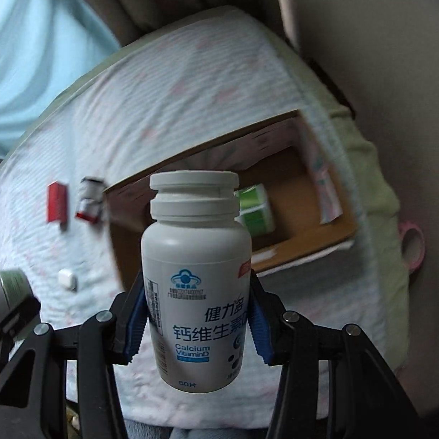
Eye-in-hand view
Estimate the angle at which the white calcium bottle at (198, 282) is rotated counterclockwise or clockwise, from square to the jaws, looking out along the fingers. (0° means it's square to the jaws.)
2° CCW.
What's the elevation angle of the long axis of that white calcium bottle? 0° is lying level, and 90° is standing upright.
9°.
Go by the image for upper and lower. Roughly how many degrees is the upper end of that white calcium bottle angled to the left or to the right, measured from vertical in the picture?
2° left.
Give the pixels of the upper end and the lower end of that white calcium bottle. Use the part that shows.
(193, 170) and (202, 392)
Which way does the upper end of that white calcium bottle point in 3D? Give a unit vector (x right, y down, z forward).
x=-0.04, y=-1.00, z=-0.02
